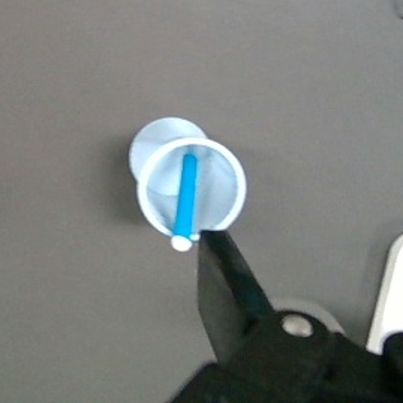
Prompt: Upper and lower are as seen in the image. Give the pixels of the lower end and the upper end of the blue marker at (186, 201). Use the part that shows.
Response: (180, 251) and (191, 153)

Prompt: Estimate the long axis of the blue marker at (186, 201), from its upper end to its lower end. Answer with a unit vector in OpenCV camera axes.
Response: x=-0.10, y=0.78, z=-0.62

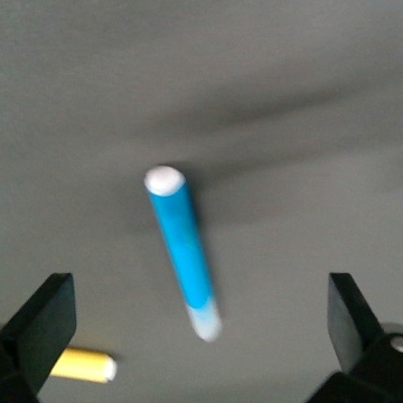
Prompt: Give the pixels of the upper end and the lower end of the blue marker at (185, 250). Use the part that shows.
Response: (161, 165) and (211, 341)

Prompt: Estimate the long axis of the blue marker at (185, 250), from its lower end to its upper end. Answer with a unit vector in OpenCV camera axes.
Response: x=-0.15, y=-0.68, z=-0.71

